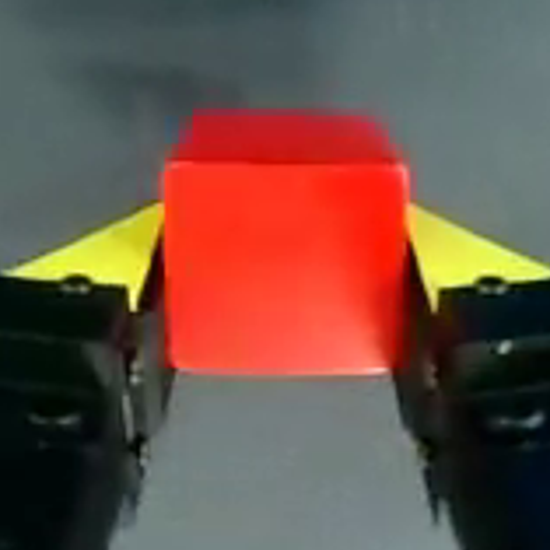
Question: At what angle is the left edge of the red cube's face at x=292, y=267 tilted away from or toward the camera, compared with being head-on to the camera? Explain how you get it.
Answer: Normal (right, down, forward): (-0.04, 0.34, -0.94)
Result: Away by 1 degree.

